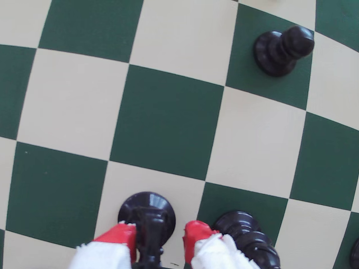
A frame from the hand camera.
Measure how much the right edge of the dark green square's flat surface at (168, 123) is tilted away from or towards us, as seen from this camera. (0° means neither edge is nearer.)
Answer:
6° away
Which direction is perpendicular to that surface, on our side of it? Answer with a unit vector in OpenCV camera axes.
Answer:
x=0.13, y=0.02, z=-0.99
